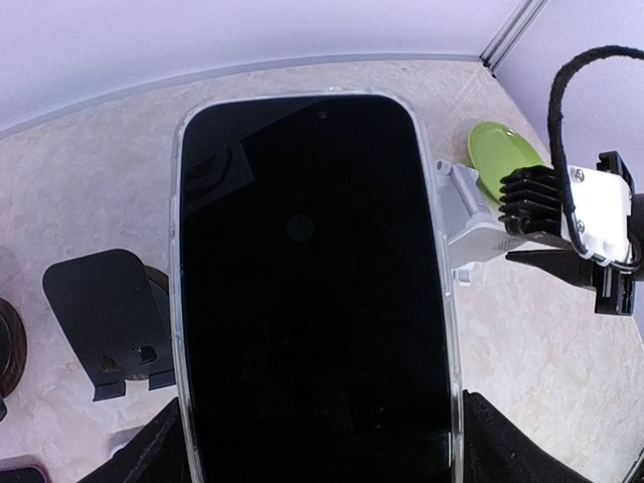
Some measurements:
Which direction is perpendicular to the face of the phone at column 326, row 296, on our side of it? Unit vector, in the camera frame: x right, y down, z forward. x=0.06, y=-0.18, z=-0.98
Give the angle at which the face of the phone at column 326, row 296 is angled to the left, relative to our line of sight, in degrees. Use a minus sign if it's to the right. -4
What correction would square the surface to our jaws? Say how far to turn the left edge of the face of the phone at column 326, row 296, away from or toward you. turn it 4° away from me
